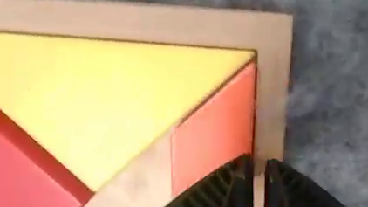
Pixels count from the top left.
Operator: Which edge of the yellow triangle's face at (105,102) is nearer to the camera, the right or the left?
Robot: Right.
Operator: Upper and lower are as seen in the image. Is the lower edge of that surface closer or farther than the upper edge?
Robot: Farther.
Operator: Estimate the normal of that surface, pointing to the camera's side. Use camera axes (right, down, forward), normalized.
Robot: x=-0.27, y=0.30, z=-0.91
